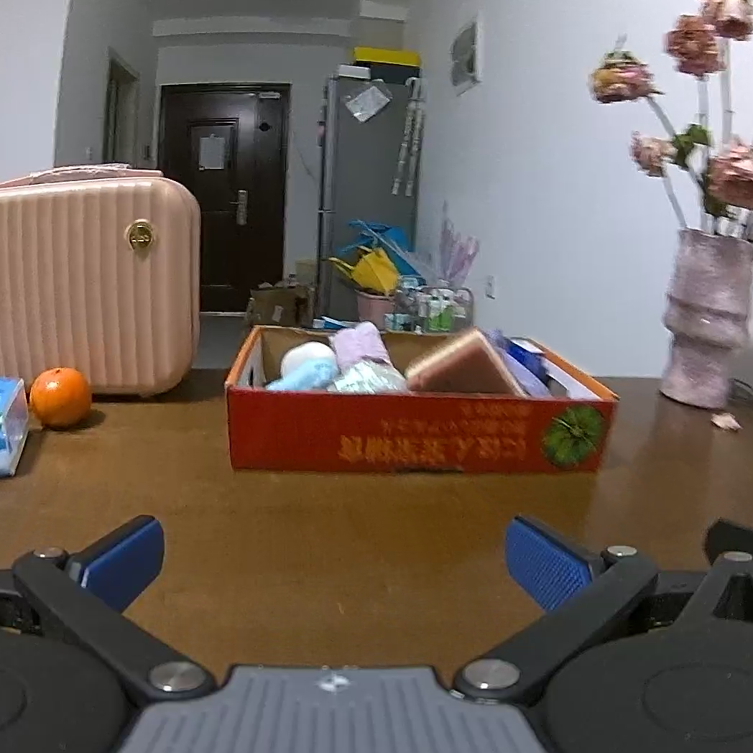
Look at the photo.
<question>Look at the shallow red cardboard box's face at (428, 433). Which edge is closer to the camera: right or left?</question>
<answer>left</answer>
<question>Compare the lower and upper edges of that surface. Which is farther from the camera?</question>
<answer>lower</answer>
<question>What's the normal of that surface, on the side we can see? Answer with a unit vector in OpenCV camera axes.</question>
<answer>(0.11, 0.35, -0.93)</answer>
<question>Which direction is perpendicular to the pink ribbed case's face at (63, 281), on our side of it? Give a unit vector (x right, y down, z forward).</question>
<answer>(0.22, 0.29, -0.93)</answer>
